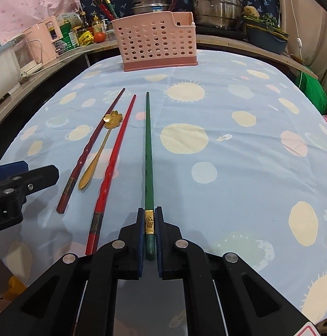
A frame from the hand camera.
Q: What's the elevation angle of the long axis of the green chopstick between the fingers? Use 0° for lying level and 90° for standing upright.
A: 3°
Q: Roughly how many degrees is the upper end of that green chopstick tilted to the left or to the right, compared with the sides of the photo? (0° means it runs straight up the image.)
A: To the left by 1°
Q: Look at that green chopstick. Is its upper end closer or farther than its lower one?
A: Farther
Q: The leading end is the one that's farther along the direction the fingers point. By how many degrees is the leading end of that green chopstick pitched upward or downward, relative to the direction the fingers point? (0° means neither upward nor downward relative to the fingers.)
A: Upward by 38°
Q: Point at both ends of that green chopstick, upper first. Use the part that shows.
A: (147, 92) and (150, 260)
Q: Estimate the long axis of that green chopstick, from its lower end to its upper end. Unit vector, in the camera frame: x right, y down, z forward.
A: x=-0.07, y=-0.77, z=0.63
